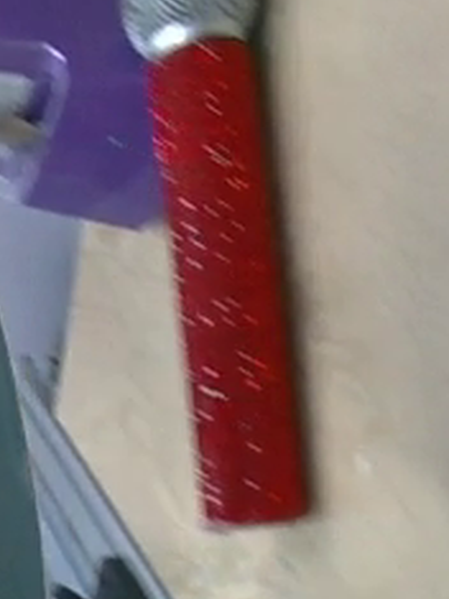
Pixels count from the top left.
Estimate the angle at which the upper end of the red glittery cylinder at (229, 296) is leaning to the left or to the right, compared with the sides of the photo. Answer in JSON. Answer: {"direction": "left", "degrees": 7}
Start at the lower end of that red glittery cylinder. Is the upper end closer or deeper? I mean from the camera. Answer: deeper
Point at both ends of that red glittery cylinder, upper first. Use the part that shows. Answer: (196, 44) and (257, 525)
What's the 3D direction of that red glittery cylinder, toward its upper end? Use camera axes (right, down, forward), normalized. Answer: x=-0.15, y=-0.97, z=0.20
